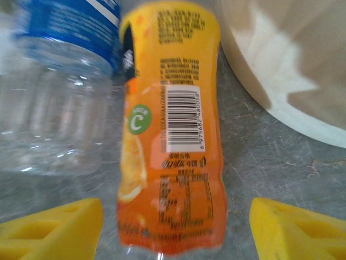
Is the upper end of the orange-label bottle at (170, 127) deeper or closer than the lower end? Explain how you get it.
Ends: upper (170, 1); lower (170, 254)
Axis, lower to upper (right, down, forward): (0.00, -0.99, 0.16)
Result: deeper

